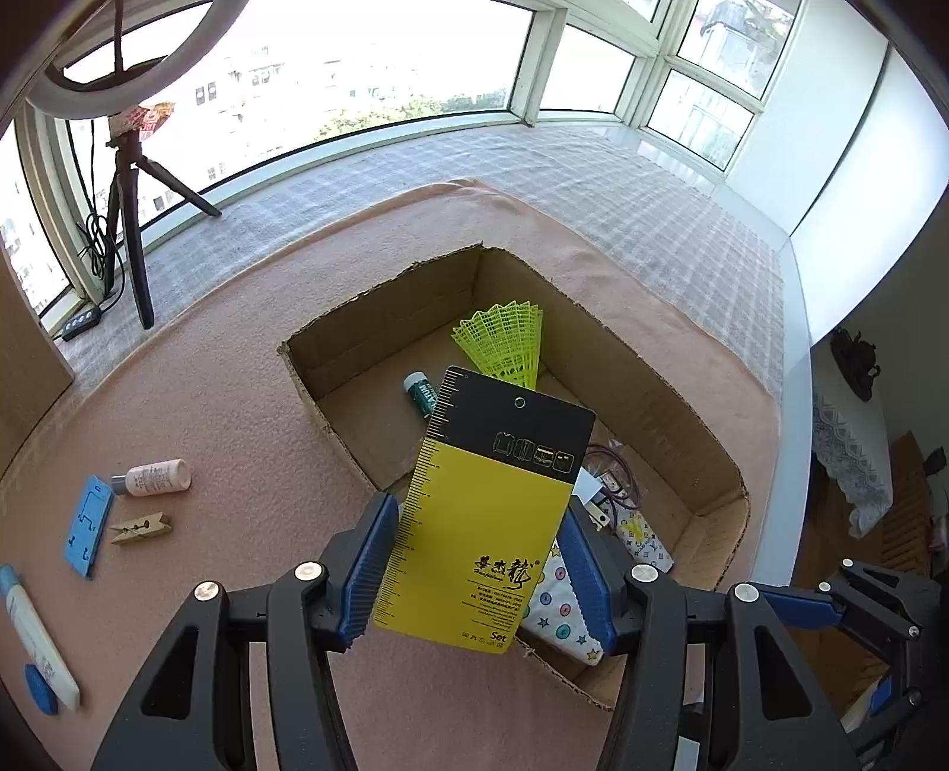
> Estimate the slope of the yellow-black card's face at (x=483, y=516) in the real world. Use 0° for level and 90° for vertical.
31 deg
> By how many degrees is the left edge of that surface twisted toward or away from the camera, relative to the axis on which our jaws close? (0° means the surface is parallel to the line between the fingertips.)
away from the camera by 4 deg
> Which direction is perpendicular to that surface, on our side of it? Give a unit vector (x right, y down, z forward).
x=-0.07, y=-0.11, z=-0.99
